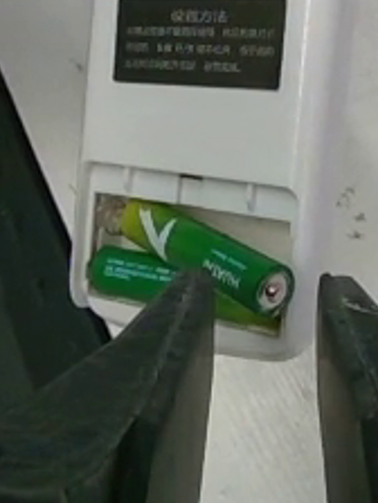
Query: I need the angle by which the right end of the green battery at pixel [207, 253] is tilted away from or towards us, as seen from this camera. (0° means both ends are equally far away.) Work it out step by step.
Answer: Ends: right [289, 296]; left [124, 210]
Axis, left to right (right, down, forward): x=0.77, y=0.41, z=-0.49
Result: 29° towards
